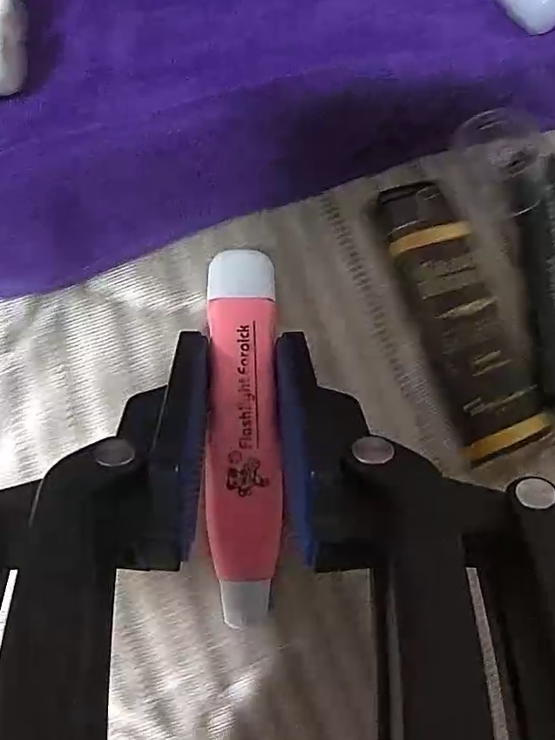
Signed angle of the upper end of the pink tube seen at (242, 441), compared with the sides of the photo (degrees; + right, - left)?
-1
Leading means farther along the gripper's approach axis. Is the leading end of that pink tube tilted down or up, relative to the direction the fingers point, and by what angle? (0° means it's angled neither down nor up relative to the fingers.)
up by 46°
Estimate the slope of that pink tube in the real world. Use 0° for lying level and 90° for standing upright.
2°
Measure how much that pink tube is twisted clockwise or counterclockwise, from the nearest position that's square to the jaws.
counterclockwise by 1°
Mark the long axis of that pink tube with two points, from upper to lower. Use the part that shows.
(240, 250) and (244, 628)
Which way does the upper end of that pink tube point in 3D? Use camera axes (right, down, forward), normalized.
x=-0.04, y=-0.98, z=0.20
